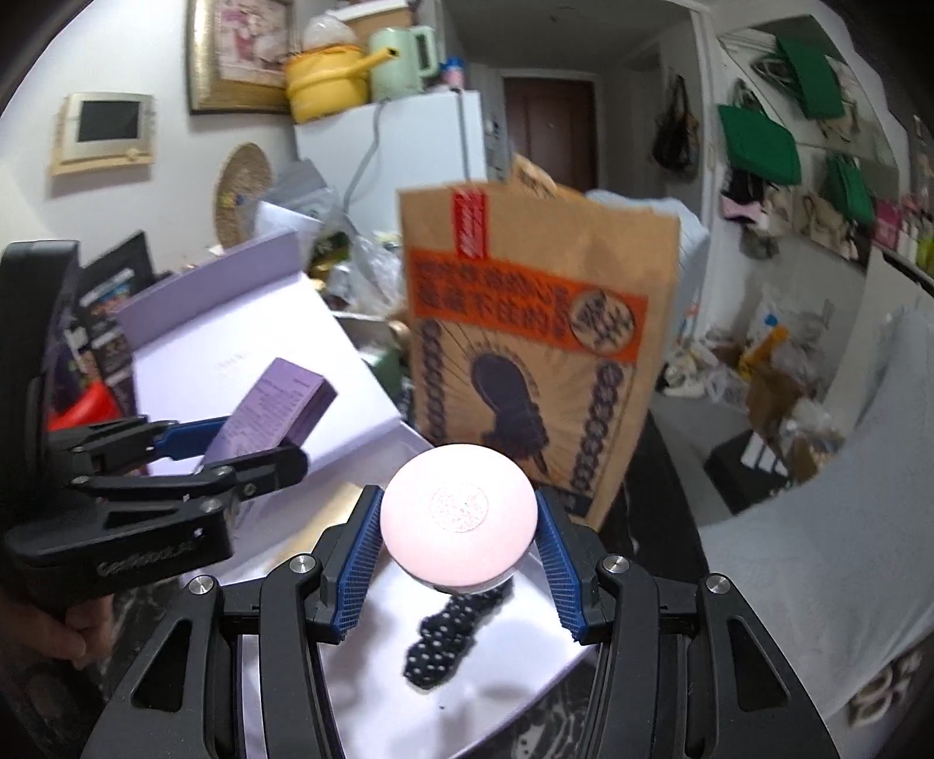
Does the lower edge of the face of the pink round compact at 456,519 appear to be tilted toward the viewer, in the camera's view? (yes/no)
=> yes
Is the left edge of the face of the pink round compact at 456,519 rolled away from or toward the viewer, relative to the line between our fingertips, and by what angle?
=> away from the viewer by 6°
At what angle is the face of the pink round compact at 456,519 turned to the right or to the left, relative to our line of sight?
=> to the left by 6°
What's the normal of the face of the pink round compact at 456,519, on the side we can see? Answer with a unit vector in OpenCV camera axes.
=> [-0.08, -0.66, -0.75]
